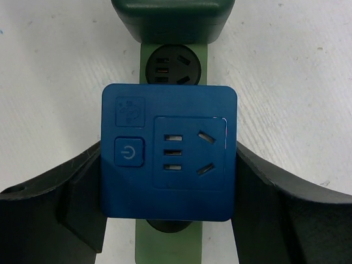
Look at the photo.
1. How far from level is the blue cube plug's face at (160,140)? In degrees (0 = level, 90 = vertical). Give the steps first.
Normal (right, down, forward): (-0.01, 0.02, -1.00)
Up: (-0.09, 0.09, -0.99)
Result: 6°.
